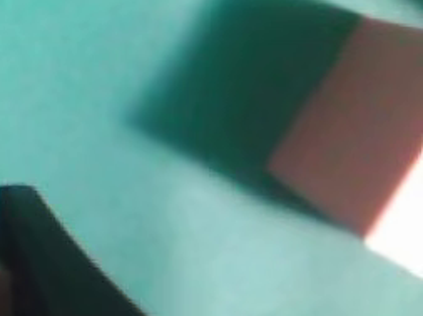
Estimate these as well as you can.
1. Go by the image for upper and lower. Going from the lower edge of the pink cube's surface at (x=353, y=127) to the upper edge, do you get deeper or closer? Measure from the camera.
deeper
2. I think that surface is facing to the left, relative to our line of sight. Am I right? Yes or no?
yes
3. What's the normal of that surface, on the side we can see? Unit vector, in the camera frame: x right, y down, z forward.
[-0.76, -0.44, -0.48]
